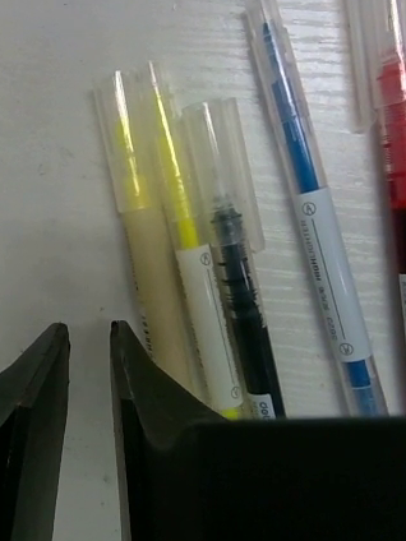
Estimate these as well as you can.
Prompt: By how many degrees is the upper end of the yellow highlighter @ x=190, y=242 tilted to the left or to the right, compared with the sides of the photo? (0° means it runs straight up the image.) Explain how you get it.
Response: Ends: upper x=147, y=63; lower x=232, y=419
Result: To the left by 14 degrees.

